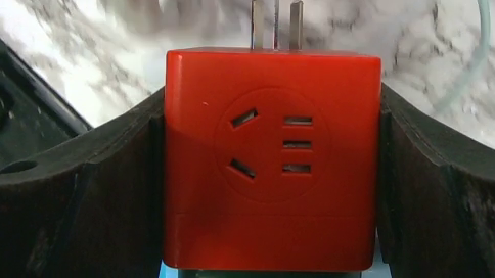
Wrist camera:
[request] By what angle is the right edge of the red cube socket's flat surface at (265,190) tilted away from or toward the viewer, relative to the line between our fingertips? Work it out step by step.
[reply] Normal (right, down, forward): (-0.07, 0.20, -0.98)
Line between the fingertips: (0.99, 0.00, -0.11)
Result: away from the viewer by 2 degrees
